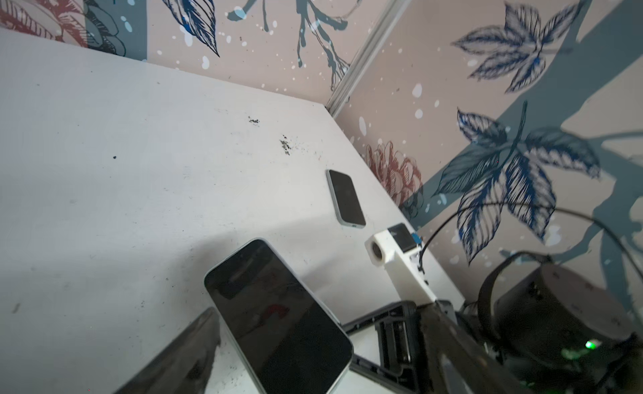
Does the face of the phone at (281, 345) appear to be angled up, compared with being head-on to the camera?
yes
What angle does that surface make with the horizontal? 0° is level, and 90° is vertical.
31°
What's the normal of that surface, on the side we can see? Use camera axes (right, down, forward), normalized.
(0.01, -0.65, -0.76)
